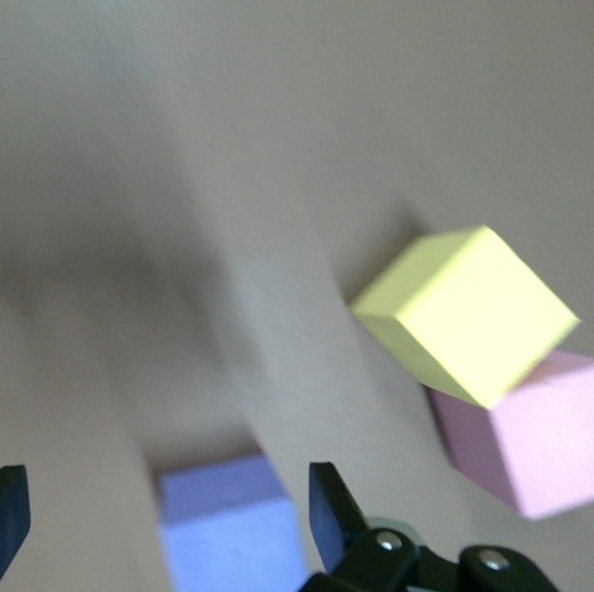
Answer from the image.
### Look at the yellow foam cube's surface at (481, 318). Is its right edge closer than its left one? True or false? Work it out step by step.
Normal (right, down, forward): x=0.19, y=0.00, z=-0.98
Result: False

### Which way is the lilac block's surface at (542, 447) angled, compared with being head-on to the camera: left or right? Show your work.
Normal (right, down, forward): x=0.15, y=0.00, z=-0.99
Result: Right

